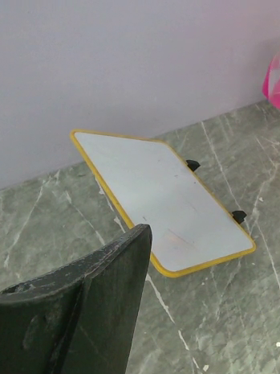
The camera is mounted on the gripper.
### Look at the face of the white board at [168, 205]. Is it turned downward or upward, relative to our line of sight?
Up

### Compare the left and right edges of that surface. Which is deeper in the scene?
Right

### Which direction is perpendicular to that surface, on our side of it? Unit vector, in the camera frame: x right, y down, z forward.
[0.40, -0.75, -0.52]

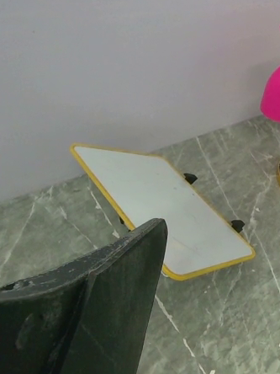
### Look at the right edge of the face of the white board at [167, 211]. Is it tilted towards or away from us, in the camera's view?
Away

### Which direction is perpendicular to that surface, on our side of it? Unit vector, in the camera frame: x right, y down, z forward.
[0.43, -0.79, -0.44]

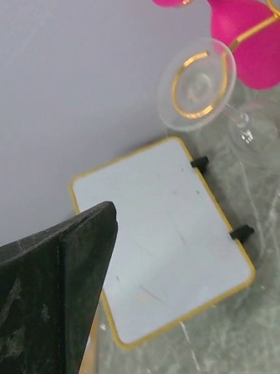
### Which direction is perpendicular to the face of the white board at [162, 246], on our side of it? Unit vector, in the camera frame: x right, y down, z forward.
[-0.25, -0.49, -0.83]

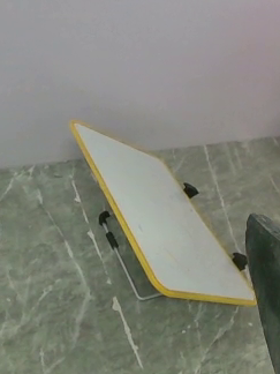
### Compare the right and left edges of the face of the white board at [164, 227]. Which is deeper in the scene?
Right

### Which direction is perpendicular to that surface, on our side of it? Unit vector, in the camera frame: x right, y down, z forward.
[0.63, -0.70, -0.35]

